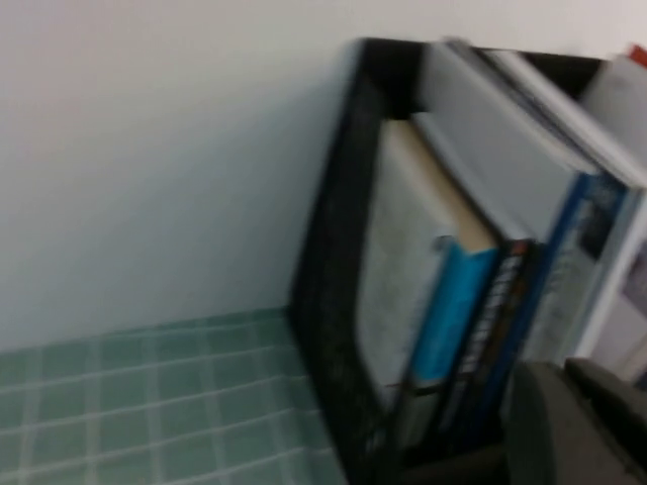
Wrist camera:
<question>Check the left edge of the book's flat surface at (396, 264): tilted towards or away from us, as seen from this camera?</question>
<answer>away</answer>
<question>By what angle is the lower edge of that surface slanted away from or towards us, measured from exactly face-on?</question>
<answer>0 deg</answer>
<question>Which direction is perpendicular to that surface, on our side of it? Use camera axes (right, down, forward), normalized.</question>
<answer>x=-0.95, y=-0.01, z=-0.32</answer>
